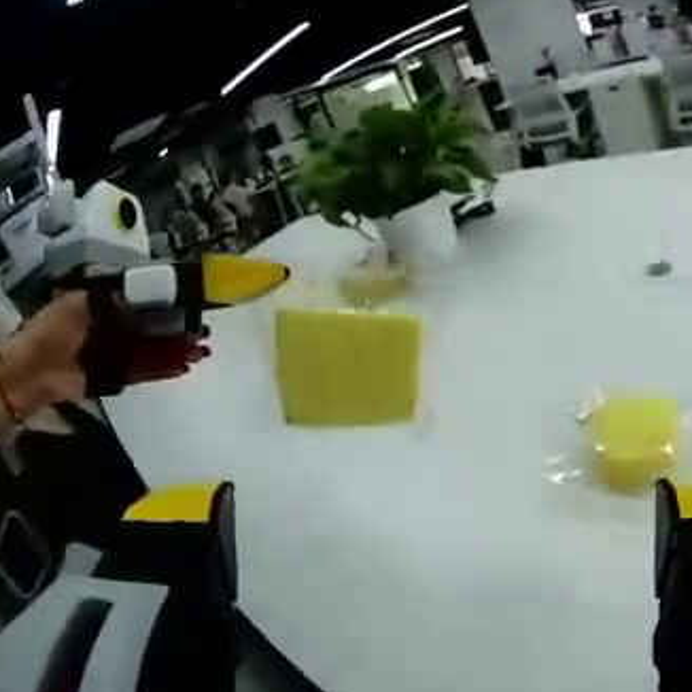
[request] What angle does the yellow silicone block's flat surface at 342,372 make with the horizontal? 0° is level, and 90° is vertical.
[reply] 62 deg
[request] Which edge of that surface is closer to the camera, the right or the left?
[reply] the right edge
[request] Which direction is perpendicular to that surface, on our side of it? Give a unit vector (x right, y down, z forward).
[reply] (-0.20, 0.05, -0.98)
